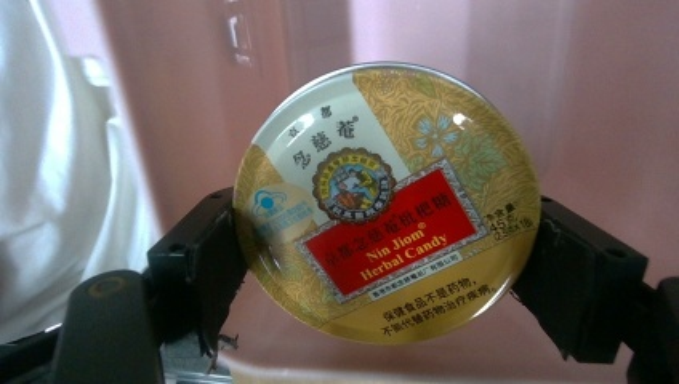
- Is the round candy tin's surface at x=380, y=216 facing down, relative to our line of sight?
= yes
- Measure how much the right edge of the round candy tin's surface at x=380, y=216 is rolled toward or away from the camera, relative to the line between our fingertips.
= 5° toward the camera
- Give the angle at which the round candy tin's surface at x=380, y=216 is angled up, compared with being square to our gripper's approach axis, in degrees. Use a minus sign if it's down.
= 1
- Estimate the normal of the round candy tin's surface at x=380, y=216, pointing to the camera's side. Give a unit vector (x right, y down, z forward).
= [-0.09, 0.29, -0.95]
